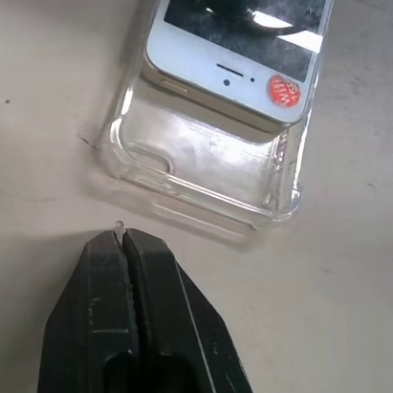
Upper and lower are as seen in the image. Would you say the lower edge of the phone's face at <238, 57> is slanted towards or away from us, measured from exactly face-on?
Towards.
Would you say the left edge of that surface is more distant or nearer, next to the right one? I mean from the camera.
Nearer.
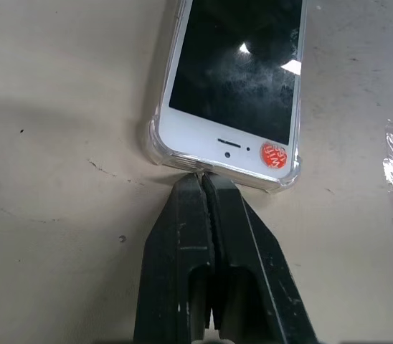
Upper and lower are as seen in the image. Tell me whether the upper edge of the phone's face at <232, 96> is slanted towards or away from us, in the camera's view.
Away.
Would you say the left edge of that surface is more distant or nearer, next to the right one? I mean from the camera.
Nearer.
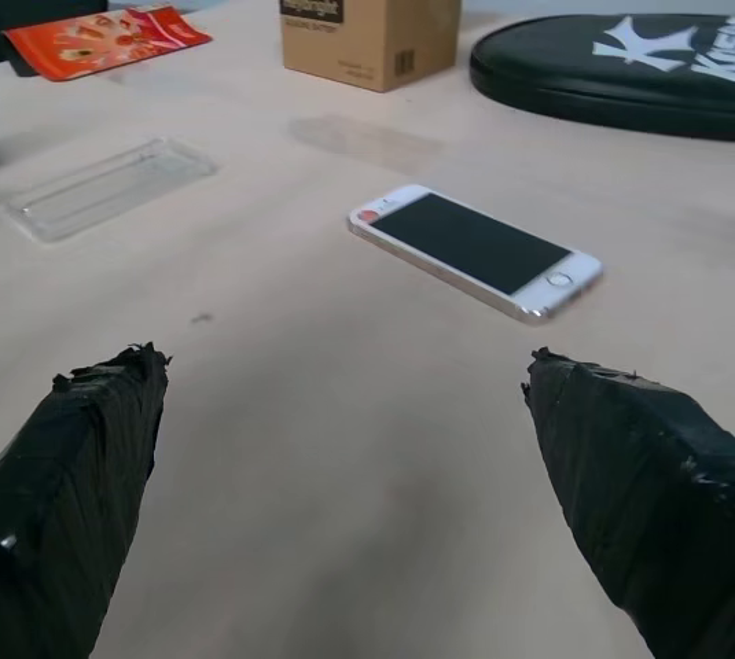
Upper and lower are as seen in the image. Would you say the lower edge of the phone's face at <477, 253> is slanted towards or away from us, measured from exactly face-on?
Towards.
